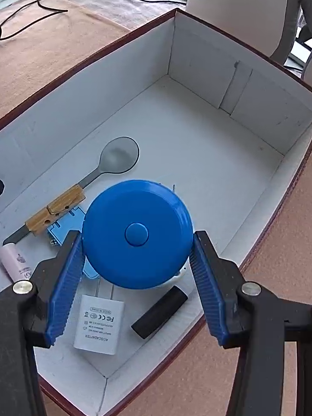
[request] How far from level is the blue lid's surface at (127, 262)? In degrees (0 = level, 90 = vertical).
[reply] 16 degrees
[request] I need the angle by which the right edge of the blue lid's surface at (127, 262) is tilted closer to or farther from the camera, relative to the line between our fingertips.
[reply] closer by 2 degrees
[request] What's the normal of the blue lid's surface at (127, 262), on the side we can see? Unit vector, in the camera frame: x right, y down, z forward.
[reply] x=0.05, y=-0.06, z=-1.00
